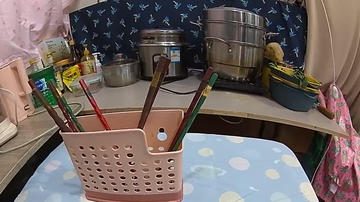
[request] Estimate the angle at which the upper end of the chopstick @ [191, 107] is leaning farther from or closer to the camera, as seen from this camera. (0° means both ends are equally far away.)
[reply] closer by 8 deg
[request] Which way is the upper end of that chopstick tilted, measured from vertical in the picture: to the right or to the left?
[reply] right
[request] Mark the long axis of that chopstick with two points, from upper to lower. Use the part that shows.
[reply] [211, 67] and [171, 147]
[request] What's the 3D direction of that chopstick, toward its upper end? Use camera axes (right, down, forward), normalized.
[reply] (0.43, -0.90, -0.13)
